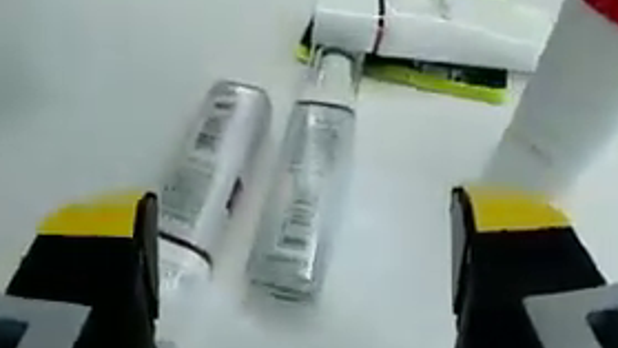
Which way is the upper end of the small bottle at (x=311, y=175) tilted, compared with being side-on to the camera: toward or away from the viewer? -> Away from the viewer.
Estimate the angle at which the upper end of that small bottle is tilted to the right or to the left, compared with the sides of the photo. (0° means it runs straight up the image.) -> 14 deg to the right.
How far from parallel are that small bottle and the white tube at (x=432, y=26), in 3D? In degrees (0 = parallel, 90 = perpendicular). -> 83 deg.
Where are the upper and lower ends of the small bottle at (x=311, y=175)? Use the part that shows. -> (x=340, y=51) and (x=280, y=297)
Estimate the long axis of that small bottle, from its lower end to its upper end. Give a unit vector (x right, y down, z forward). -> x=0.21, y=-0.87, z=0.44
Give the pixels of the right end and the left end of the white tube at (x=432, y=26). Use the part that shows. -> (x=548, y=41) and (x=315, y=9)
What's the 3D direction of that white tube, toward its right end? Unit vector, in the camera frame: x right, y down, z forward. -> x=0.99, y=0.13, z=0.07
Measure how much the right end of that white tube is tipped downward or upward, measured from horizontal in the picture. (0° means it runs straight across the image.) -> 8 deg downward.
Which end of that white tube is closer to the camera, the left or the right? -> The left end.
